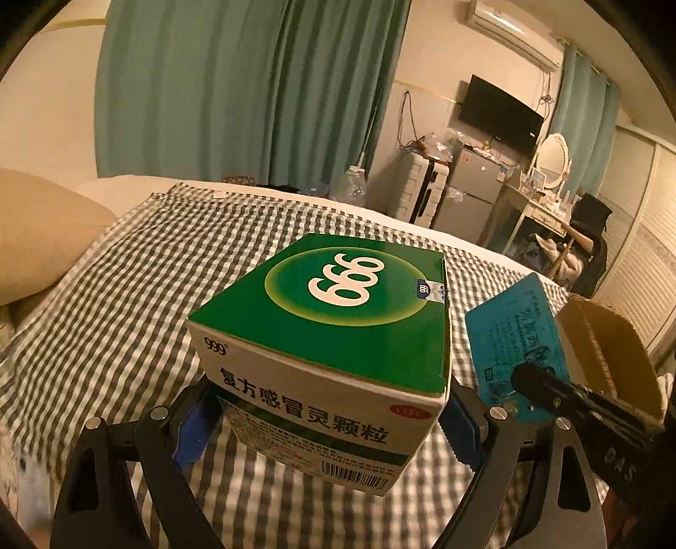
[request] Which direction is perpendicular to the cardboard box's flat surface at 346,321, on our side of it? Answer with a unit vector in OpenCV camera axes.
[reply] x=0.06, y=-0.89, z=-0.45
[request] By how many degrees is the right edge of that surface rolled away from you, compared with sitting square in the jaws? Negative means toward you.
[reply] 1
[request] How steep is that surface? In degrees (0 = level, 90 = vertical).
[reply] 16 deg
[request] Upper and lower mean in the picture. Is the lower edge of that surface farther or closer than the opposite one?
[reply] Closer
